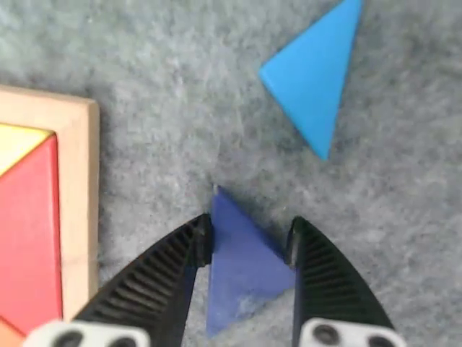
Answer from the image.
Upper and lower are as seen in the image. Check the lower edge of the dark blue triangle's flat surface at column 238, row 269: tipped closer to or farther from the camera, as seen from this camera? farther
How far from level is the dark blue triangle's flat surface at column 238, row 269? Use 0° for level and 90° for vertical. 1°
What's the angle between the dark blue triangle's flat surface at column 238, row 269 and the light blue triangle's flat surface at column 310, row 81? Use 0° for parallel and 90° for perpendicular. 4°
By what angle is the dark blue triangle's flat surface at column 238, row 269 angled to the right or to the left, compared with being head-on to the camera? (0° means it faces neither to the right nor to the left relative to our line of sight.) left by 1°
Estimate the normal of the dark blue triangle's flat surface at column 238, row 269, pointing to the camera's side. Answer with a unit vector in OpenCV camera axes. (-0.04, 0.39, -0.92)
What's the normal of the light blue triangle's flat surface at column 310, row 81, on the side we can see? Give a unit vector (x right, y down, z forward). (-0.03, 0.33, -0.94)
